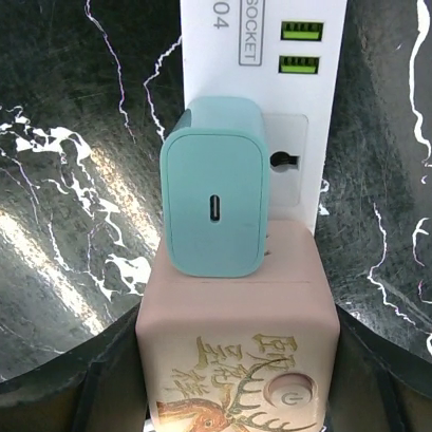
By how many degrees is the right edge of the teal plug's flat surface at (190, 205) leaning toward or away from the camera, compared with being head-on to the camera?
7 degrees toward.
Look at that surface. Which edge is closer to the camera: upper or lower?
Upper.
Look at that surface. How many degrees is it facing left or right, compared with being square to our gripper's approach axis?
0 degrees.
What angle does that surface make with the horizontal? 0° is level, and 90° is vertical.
2 degrees.
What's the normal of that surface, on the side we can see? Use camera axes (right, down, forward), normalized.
x=-0.06, y=0.43, z=-0.90
